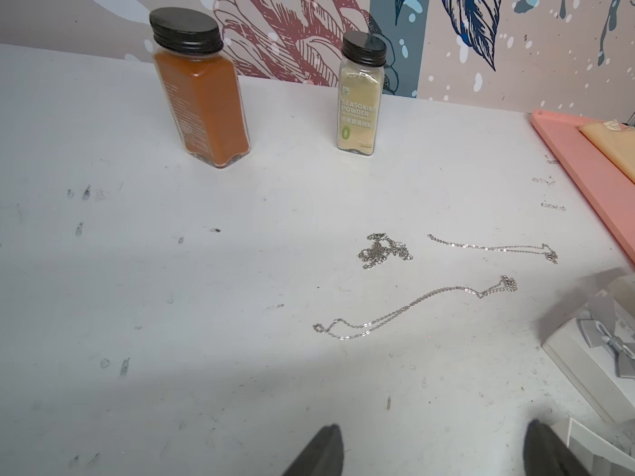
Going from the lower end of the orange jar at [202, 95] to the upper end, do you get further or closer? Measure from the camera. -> closer
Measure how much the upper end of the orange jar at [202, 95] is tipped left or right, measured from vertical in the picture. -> left by 16 degrees
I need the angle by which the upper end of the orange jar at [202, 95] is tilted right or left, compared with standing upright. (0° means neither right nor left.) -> 0 degrees
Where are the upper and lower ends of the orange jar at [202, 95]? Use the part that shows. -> [177, 7] and [223, 167]
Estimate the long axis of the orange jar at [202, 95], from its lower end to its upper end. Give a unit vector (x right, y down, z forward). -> (-0.03, -0.70, -0.71)
